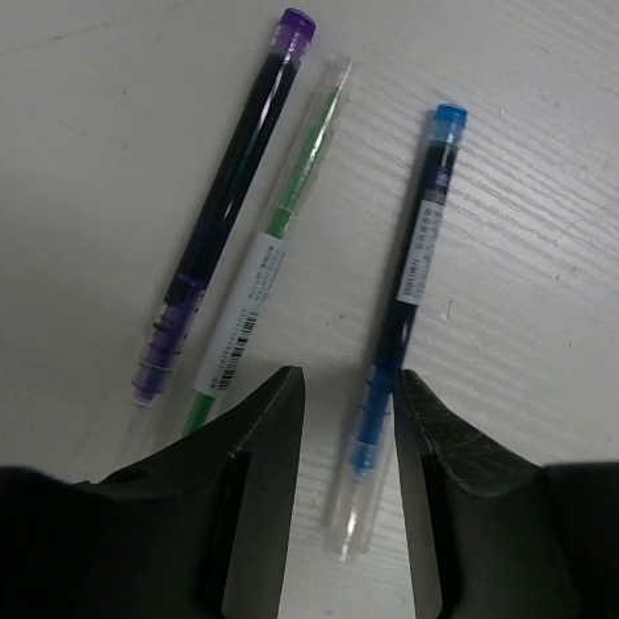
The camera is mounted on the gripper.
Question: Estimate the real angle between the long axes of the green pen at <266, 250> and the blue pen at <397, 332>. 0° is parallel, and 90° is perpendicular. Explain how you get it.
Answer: Ends: lower <190, 436>; upper <347, 58>
Axis, upper to lower (right, down, forward): (-0.38, 0.92, 0.05)
Other ends: upper <453, 105>; lower <341, 559>
Other axis, lower to upper: (0.21, -0.97, -0.15)
Result: 12°

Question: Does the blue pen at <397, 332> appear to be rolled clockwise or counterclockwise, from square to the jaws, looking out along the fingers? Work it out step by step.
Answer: Ends: upper <453, 105>; lower <341, 559>
Axis, lower to upper (right, down, forward): (0.21, -0.97, -0.15)
Fingers: (0.07, -0.76, 0.65)
Result: clockwise

